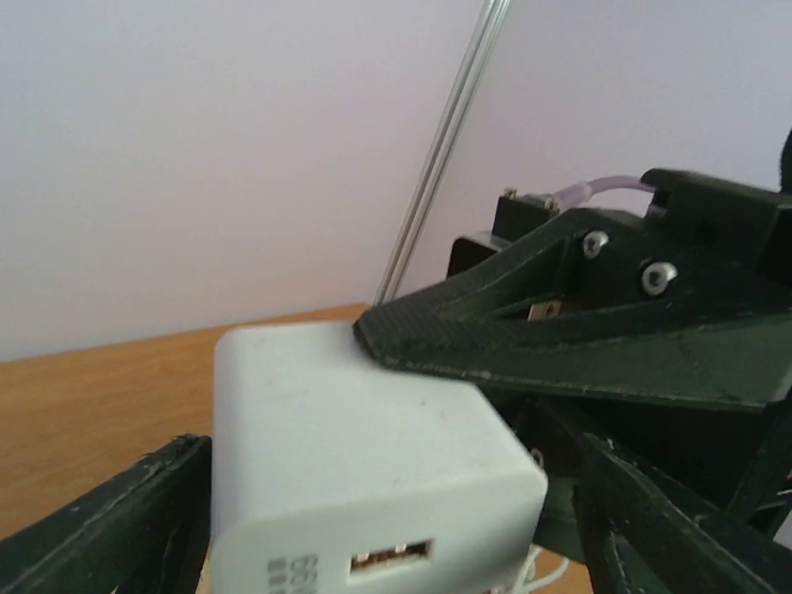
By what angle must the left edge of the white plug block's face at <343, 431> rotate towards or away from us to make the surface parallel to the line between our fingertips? Turn it 4° away from us.
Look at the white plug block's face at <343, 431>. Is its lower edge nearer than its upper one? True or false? True.
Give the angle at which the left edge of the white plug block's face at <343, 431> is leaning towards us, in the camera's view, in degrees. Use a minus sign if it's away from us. 1
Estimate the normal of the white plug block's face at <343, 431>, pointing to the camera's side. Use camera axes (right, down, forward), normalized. [0.08, -0.87, -0.49]
